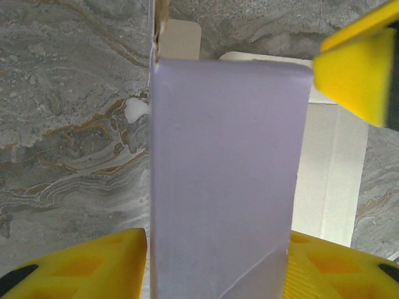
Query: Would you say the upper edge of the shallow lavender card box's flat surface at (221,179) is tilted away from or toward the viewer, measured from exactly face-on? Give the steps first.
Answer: Normal (right, down, forward): x=0.19, y=0.19, z=-0.96
Result: toward
